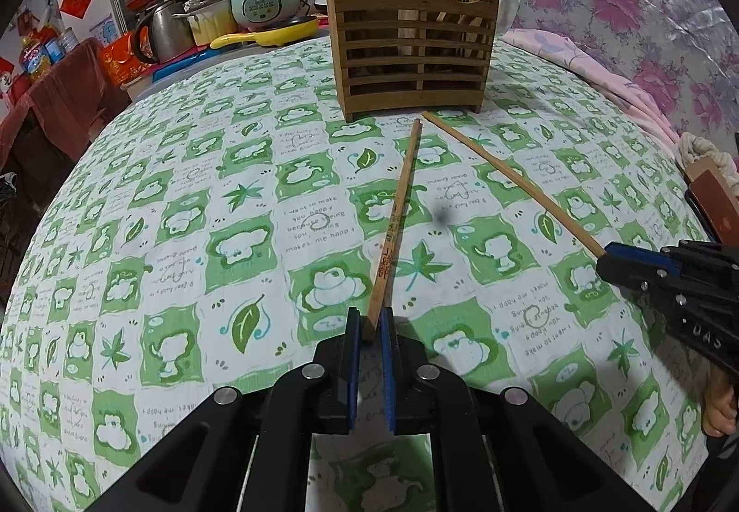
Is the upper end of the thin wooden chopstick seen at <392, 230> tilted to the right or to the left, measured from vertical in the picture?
To the right.
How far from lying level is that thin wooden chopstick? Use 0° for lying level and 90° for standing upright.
1 degree.
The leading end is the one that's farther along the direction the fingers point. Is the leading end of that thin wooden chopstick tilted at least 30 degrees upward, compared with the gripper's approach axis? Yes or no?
Yes.
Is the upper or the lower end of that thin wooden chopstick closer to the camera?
The lower end.
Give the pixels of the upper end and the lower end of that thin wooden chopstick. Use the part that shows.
<417, 119> and <366, 341>
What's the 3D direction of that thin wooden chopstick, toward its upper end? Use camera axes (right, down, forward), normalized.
(0.22, -0.81, 0.55)
